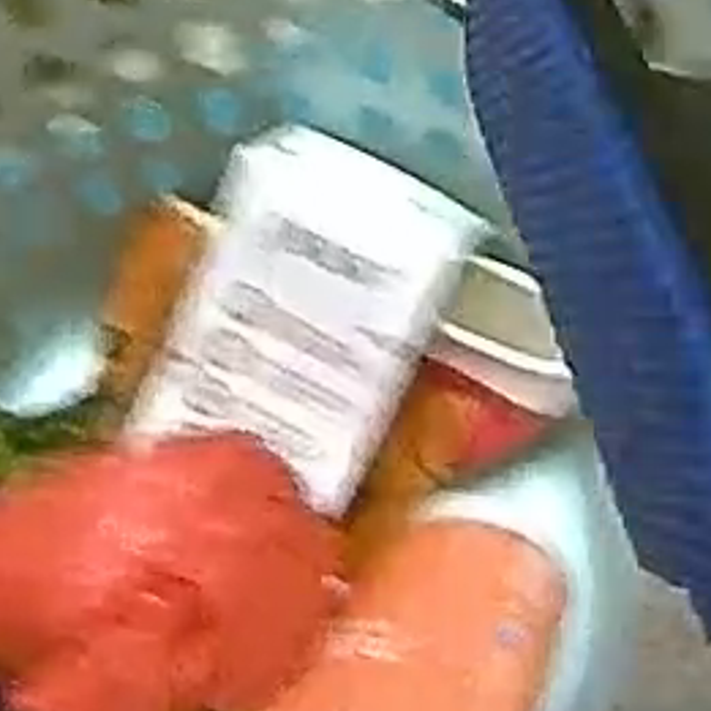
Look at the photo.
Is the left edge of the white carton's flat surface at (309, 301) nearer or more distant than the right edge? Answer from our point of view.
More distant

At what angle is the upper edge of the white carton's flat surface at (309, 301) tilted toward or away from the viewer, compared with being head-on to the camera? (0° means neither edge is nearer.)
Away from the viewer by 3°

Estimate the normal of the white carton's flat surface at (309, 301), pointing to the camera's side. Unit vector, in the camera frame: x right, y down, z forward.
(-0.20, -0.01, -0.98)

